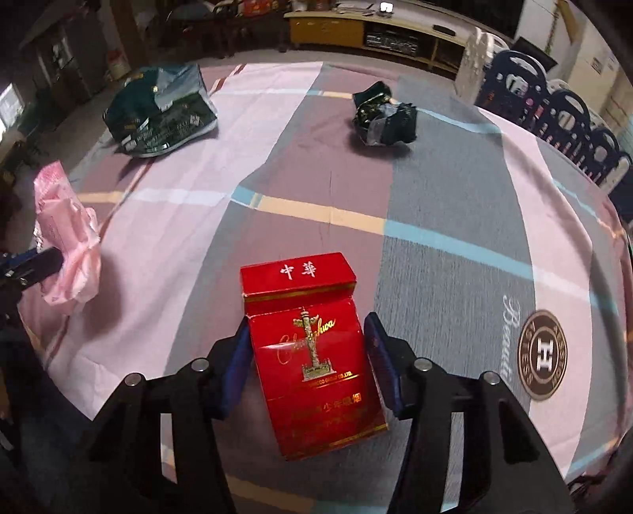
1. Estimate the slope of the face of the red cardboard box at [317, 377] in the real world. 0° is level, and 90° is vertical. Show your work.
Normal (right, down, forward): x=0.18, y=-0.42, z=-0.89
Up: x=0.00, y=-0.43, z=-0.90
Result: 11°
